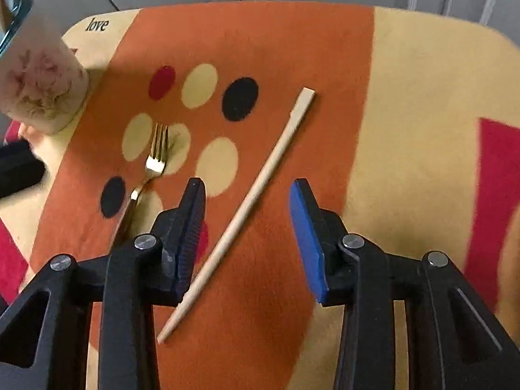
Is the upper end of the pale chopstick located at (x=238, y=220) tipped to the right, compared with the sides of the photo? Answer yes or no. yes
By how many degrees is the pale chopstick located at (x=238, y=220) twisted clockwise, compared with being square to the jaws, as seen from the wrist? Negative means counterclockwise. 35
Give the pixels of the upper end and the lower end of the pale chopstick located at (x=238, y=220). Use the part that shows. (x=311, y=89) and (x=158, y=343)
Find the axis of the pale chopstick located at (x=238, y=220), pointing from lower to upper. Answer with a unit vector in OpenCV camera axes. (0.49, -0.87, 0.07)
